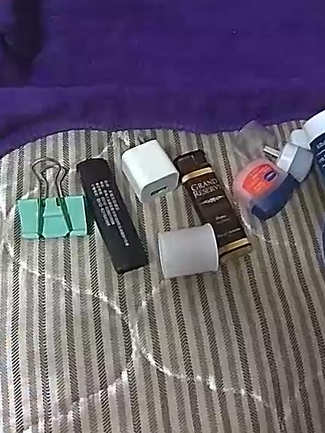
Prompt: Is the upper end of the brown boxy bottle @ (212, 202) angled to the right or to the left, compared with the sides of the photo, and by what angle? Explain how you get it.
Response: Ends: upper (183, 153); lower (241, 251)
Result: To the left by 31 degrees

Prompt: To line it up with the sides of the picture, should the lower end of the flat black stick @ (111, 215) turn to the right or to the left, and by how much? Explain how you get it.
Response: Ends: lower (135, 271); upper (89, 158)
Result: Turn it to the left by 22 degrees

